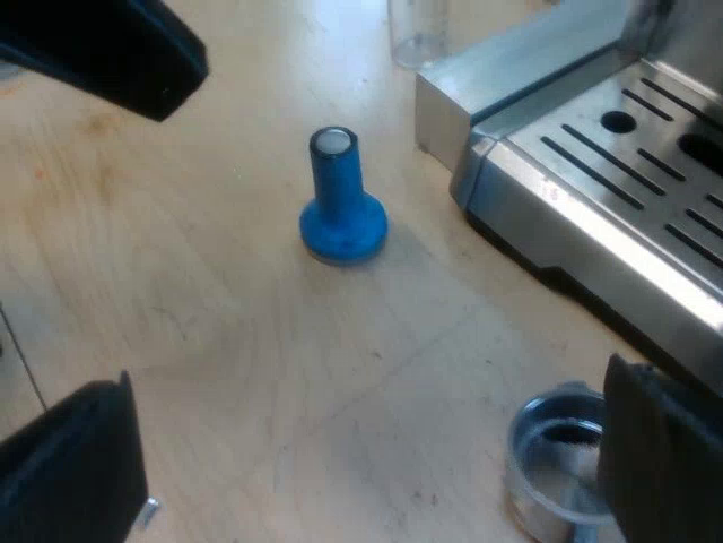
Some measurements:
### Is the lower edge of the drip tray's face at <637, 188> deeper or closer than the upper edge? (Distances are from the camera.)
Closer

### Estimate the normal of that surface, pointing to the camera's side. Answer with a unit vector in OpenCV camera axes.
(-0.05, -0.62, -0.78)

